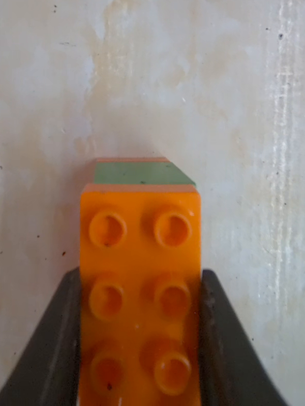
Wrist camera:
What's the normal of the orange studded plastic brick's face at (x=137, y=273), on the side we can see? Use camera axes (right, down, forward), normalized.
x=0.02, y=0.23, z=-0.97
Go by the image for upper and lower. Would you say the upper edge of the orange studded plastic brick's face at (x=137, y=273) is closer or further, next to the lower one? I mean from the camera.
closer
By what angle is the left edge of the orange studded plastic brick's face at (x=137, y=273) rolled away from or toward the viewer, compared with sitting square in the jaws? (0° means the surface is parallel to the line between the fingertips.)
1 degree away from the viewer
